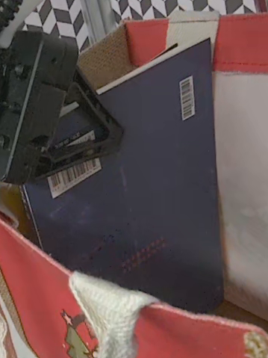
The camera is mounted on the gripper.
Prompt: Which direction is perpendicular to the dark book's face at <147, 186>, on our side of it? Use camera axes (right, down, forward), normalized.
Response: x=0.66, y=0.27, z=-0.70

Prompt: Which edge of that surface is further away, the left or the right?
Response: The right edge

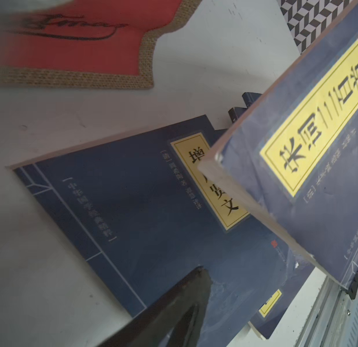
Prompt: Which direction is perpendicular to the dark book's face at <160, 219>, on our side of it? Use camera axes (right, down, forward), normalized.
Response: x=0.22, y=-0.30, z=-0.93

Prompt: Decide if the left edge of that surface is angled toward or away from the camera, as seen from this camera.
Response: Toward the camera

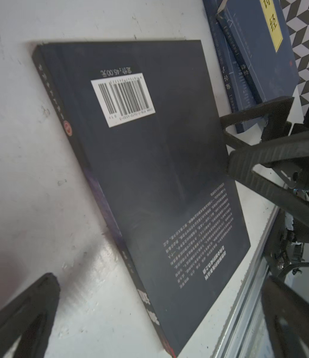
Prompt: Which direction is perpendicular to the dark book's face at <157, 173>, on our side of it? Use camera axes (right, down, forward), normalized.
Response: x=0.65, y=-0.08, z=-0.76

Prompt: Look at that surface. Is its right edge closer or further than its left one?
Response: Further

